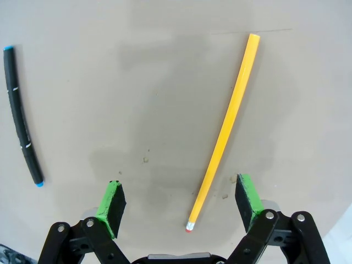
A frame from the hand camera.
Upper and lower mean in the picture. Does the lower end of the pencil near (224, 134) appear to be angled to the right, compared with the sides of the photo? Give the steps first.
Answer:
Ends: lower (186, 231); upper (254, 34)
Result: no
